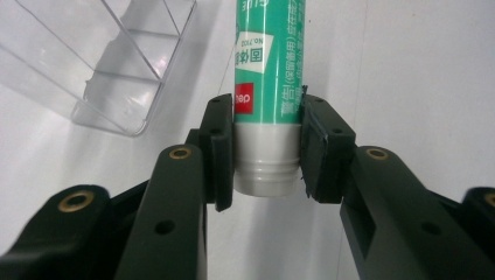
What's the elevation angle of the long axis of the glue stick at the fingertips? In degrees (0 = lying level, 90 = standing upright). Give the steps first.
Ends: lower [265, 195]; upper [269, 0]
Axis, upper to lower (right, down, forward): [-0.01, 0.99, 0.11]
Up: [-0.09, -0.34, -0.94]
Result: 26 deg
